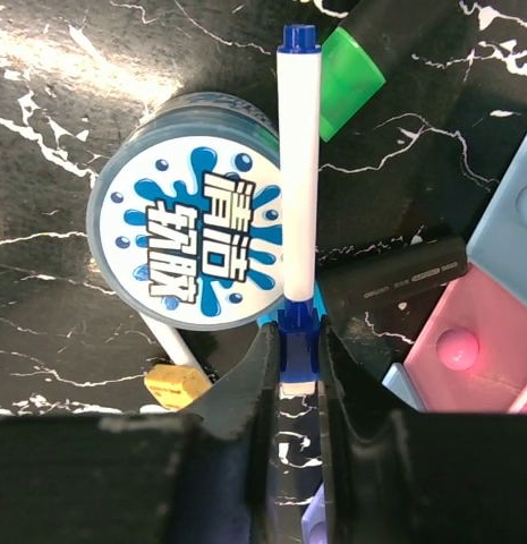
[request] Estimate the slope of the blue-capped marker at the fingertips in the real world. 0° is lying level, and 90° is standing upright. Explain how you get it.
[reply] Ends: upper x=298, y=25; lower x=300, y=387
Axis, lower to upper (right, down, forward): x=-0.05, y=-0.85, z=-0.53
Up: x=0.06, y=0.47, z=-0.88
Result: 4°
